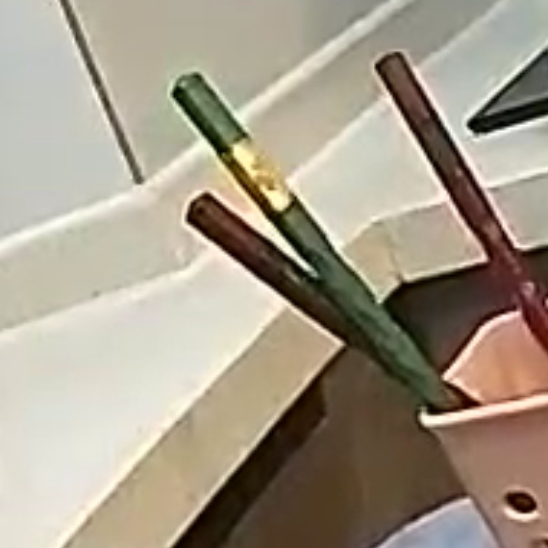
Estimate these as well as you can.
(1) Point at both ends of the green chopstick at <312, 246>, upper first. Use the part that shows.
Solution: <177, 76> and <451, 415>
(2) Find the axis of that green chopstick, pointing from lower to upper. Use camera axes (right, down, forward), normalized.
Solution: [-0.64, -0.76, -0.10]
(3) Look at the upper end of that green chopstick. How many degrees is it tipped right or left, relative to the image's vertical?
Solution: left by 39 deg
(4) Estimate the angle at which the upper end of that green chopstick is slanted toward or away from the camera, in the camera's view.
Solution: toward by 6 deg
